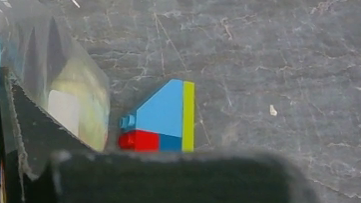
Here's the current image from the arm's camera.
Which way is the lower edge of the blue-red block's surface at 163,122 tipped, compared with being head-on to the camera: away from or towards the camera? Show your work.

Normal (right, down, forward): (0.43, -0.18, -0.88)
Result: towards

